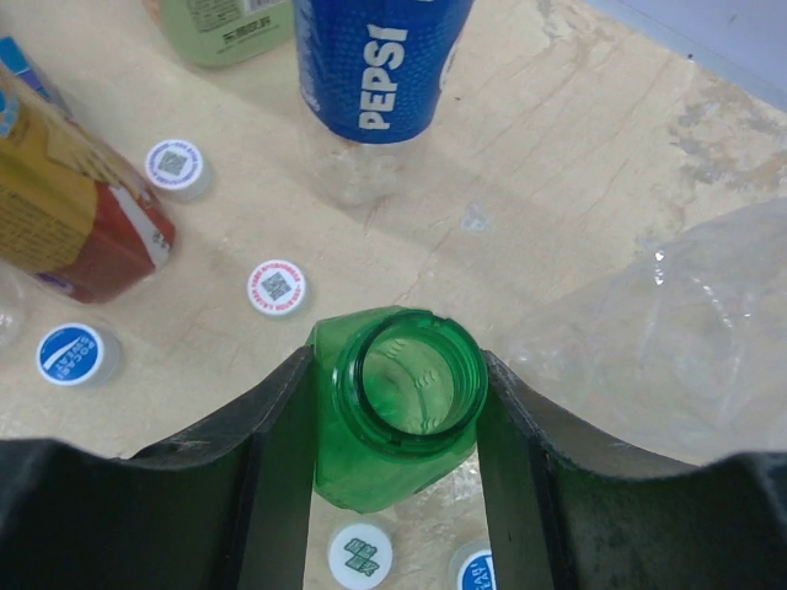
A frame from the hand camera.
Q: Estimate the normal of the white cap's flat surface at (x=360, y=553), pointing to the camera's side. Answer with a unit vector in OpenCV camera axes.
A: x=0.08, y=-0.23, z=-0.97
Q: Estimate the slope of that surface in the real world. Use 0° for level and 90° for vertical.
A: 2 degrees
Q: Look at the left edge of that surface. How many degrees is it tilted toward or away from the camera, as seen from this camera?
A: Toward the camera by 1 degree
